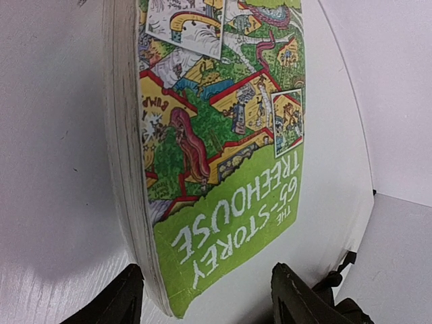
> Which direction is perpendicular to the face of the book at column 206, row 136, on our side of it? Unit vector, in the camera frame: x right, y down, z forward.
(0.67, 0.15, -0.73)
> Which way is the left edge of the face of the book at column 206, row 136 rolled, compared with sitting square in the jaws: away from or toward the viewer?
toward the viewer
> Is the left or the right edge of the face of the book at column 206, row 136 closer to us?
the left edge
